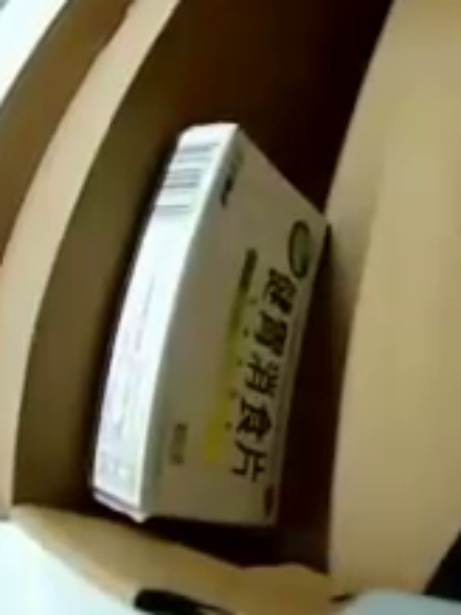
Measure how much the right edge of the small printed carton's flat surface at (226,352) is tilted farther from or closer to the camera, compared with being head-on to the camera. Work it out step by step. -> Normal (right, down, forward): (0.74, 0.05, -0.67)
Result: 47° farther
